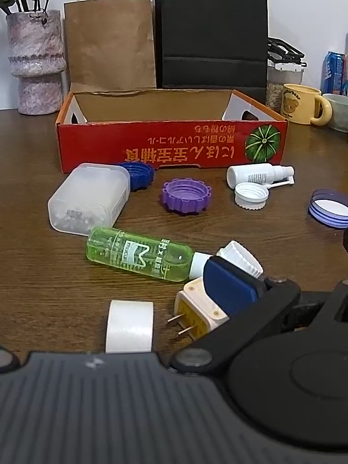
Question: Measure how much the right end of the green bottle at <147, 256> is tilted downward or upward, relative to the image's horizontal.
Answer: 13 degrees downward

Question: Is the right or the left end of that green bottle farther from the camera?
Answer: the left end

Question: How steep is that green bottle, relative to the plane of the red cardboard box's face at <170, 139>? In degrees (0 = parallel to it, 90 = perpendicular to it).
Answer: 24 degrees

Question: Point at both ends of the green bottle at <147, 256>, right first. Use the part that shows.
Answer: <207, 270> and <87, 241>

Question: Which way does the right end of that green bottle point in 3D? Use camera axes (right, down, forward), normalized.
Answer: x=0.97, y=0.21, z=-0.13

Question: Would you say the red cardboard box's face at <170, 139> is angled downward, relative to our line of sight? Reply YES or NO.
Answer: YES

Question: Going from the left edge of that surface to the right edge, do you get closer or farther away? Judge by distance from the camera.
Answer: farther away

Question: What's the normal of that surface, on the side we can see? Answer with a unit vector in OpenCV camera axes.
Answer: x=0.19, y=0.60, z=-0.78

